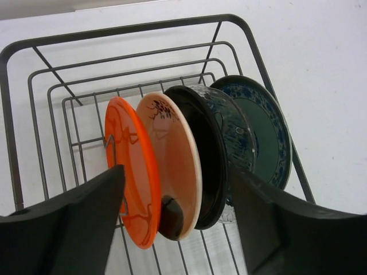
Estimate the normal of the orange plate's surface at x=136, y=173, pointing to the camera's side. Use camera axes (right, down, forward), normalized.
(-0.78, 0.12, -0.61)
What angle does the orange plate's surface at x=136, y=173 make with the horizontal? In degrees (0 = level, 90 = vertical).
63°
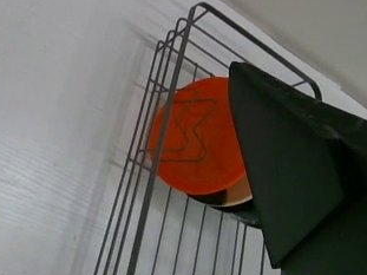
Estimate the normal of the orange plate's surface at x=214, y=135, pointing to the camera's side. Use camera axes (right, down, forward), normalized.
(-0.47, -0.39, -0.80)
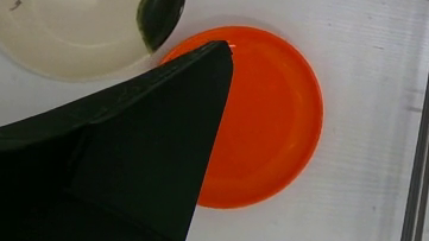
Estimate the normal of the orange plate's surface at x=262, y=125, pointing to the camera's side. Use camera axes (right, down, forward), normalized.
(-0.12, 0.09, -0.99)
